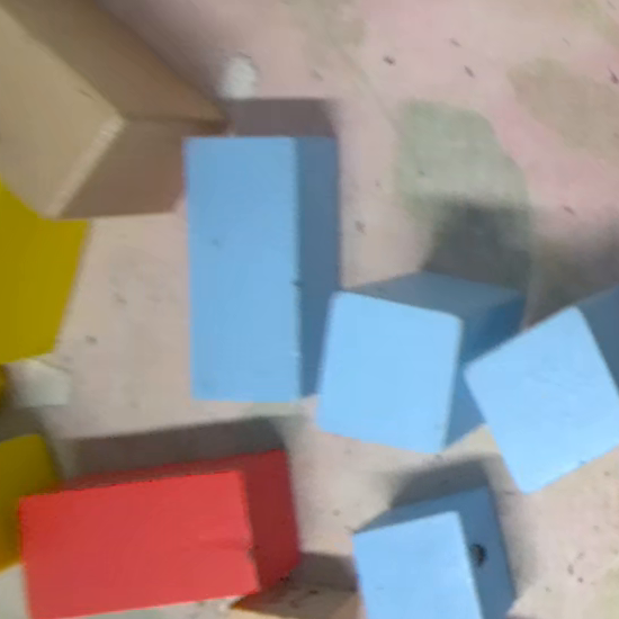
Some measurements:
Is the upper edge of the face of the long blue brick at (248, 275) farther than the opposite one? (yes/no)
no

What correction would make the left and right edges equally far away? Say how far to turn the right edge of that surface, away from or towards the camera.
turn it 39° away from the camera

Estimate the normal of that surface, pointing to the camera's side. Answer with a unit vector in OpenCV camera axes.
(-0.58, 0.17, -0.80)

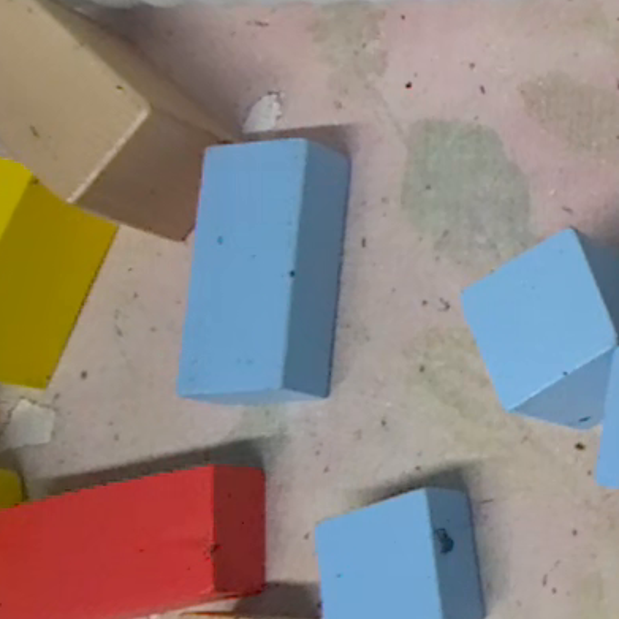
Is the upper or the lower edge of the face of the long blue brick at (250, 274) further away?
upper

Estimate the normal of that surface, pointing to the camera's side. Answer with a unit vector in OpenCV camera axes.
(-0.64, -0.23, -0.73)

